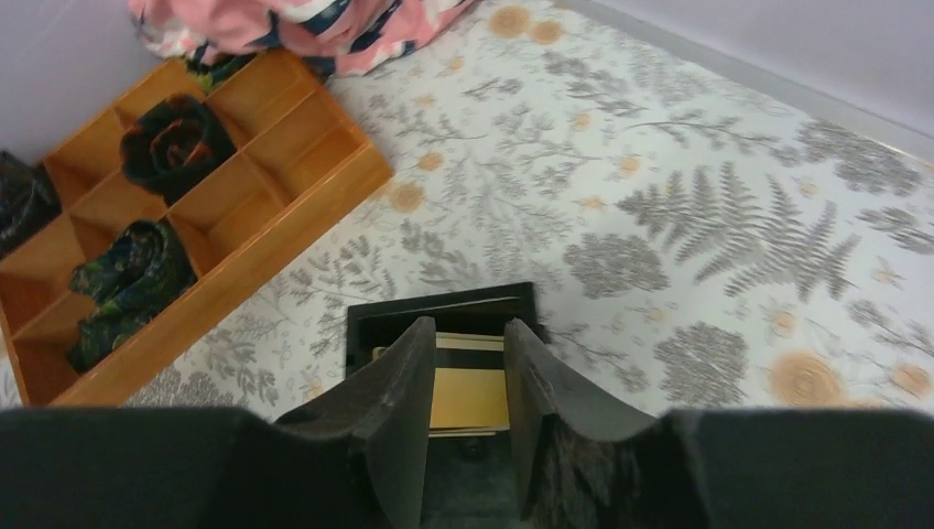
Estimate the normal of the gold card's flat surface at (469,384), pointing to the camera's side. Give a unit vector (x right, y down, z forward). (0.29, -0.33, -0.90)
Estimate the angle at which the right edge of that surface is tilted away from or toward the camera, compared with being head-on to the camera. Away by 17°
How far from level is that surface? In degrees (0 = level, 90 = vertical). 30°
